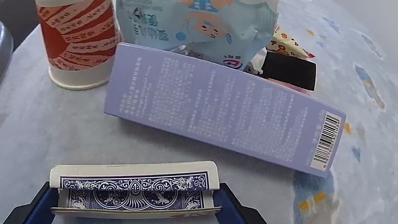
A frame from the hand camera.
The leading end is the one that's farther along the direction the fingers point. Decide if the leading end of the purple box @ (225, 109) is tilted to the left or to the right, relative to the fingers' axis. to the left
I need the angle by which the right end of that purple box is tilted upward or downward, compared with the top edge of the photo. downward by 19°
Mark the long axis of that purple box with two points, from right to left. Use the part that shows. (336, 152) and (109, 74)
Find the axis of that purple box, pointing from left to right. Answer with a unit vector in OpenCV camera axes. x=0.95, y=0.30, z=0.03
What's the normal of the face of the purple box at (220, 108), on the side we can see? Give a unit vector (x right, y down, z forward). x=0.01, y=0.07, z=-1.00
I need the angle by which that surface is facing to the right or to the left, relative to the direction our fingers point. to the left by 16°
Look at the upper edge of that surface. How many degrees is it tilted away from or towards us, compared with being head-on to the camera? towards us by 3°
